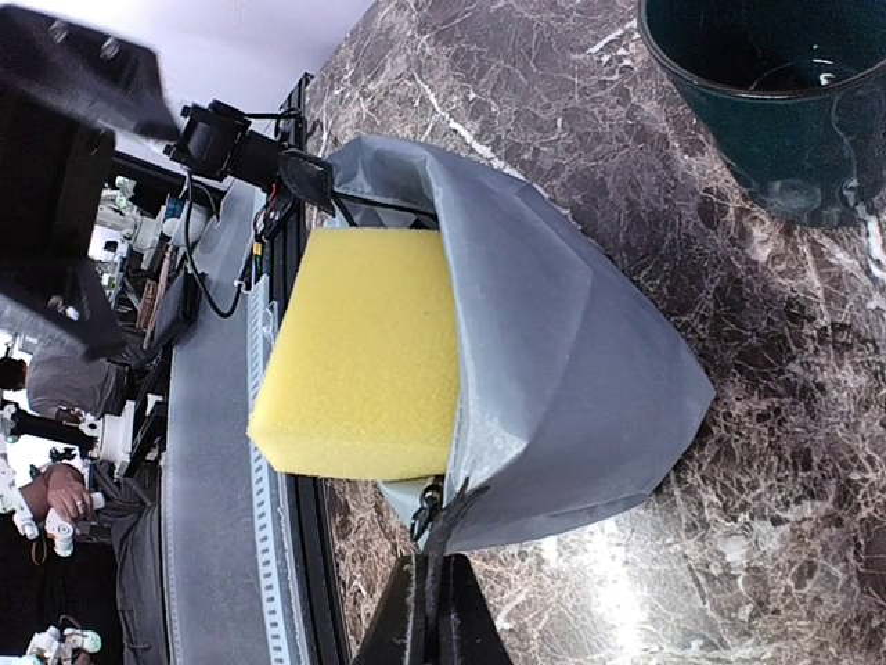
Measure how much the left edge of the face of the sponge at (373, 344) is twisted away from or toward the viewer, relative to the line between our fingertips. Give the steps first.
Normal (right, down, forward): [0.00, -0.59, -0.81]
Line between the fingertips: [1.00, -0.01, 0.02]
Result: 1 degree away from the viewer
